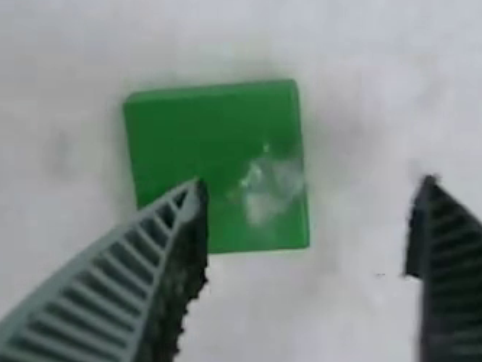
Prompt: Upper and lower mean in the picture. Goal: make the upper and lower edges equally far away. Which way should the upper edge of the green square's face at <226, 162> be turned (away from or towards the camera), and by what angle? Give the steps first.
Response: Normal (right, down, forward): (-0.05, 0.36, -0.93)
Result: Turn it away from the camera by 20°.

